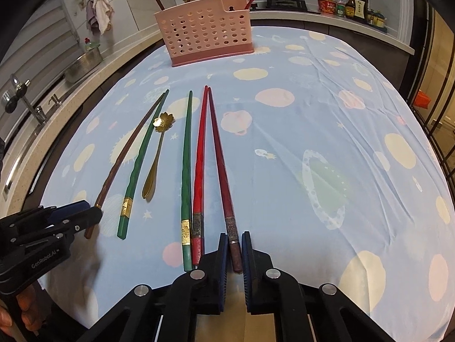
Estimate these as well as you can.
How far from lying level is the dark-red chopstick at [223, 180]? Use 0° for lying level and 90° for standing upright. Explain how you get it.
Ends: lower [239, 273]; upper [209, 87]
Axis, upper to lower (right, down, forward): [0.14, 0.78, -0.60]
Up: [-0.17, -0.57, -0.80]
Result: 1°
